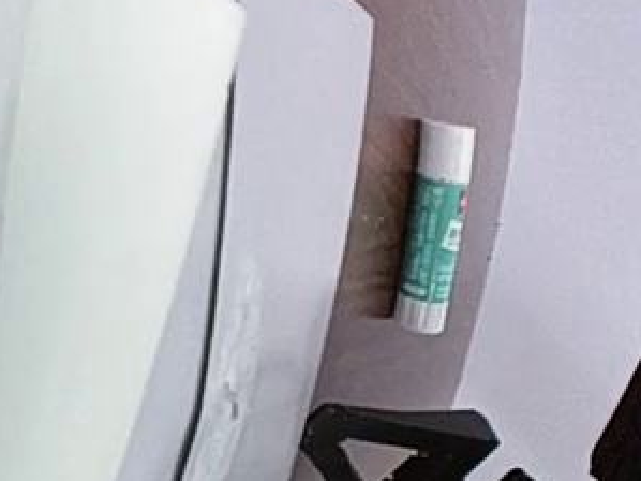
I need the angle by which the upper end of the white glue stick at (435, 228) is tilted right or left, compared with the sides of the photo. right by 9 degrees
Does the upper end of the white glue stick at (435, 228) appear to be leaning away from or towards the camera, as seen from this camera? towards
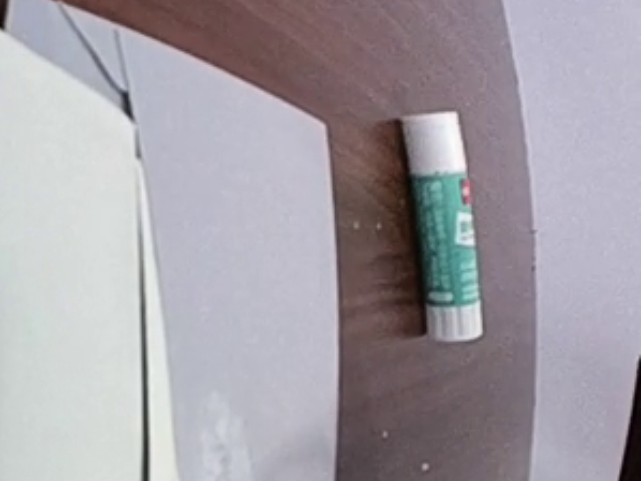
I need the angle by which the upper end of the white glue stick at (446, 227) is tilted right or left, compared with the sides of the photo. left by 7 degrees
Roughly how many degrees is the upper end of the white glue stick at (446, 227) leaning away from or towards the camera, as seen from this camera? towards by 5 degrees
